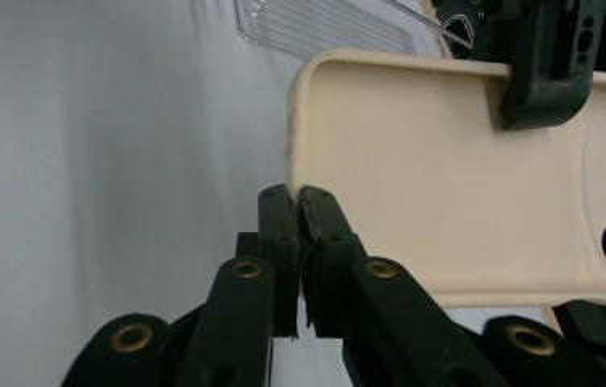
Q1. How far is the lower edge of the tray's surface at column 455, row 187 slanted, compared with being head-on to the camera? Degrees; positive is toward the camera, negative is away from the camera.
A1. -2

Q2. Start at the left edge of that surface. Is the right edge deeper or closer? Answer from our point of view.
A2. Deeper

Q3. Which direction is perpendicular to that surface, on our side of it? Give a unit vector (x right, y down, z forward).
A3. x=0.27, y=0.04, z=-0.96

